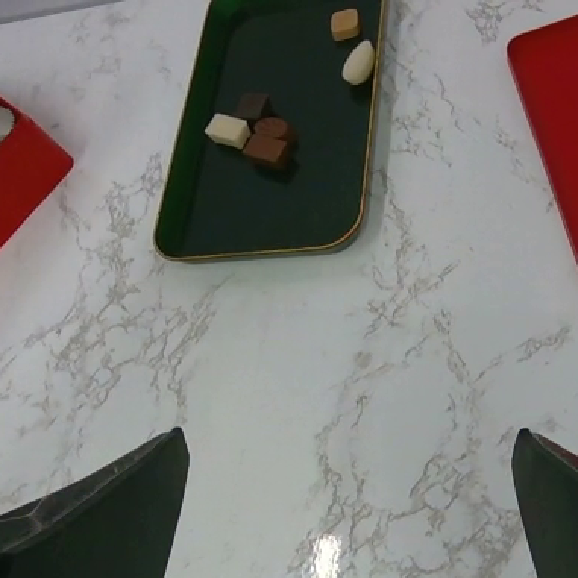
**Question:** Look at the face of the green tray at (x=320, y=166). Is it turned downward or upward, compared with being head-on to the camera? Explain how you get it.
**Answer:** Normal (right, down, forward): (-0.37, -0.45, -0.81)
Result: Up

